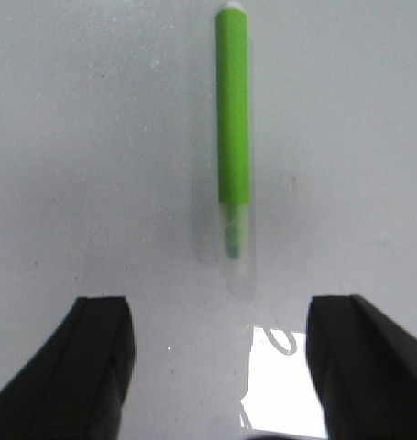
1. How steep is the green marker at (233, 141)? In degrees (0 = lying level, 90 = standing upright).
3°
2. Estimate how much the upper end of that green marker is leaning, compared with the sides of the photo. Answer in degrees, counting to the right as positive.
-1
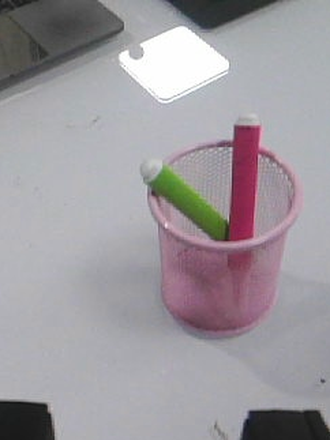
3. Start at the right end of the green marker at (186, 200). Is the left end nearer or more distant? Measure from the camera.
Nearer
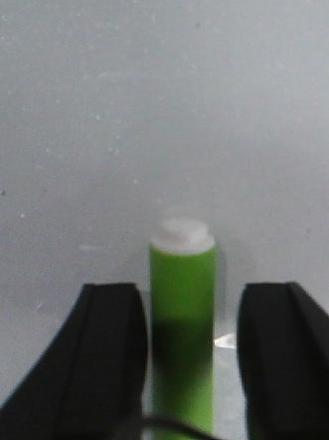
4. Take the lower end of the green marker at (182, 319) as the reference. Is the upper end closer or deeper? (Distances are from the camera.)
Closer
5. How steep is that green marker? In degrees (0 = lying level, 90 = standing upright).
2°
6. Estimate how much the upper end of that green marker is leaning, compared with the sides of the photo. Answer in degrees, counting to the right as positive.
1
